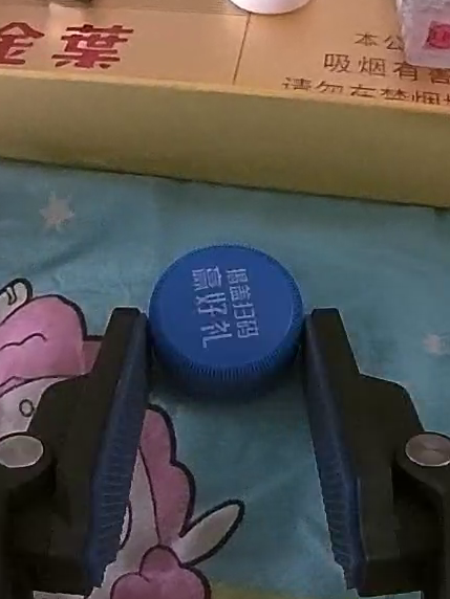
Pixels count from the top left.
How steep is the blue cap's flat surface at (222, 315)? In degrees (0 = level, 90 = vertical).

4 degrees

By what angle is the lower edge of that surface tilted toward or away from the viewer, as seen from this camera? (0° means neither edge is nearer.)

toward by 24 degrees

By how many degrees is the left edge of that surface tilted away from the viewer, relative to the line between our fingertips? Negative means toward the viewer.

-1

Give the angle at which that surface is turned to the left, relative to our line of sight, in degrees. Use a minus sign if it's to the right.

0

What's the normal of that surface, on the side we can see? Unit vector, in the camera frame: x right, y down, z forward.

[0.01, -0.44, -0.90]

